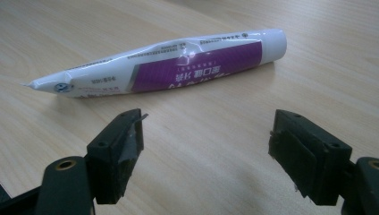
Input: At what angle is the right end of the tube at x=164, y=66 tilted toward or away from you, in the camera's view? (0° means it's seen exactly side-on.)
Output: 6° away from me
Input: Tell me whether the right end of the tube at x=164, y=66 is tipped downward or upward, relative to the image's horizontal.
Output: Upward
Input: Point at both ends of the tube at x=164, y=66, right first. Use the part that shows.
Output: x=286, y=43 and x=31, y=93
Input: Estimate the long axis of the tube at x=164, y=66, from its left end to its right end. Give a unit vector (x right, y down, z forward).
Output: (0.96, -0.22, 0.15)
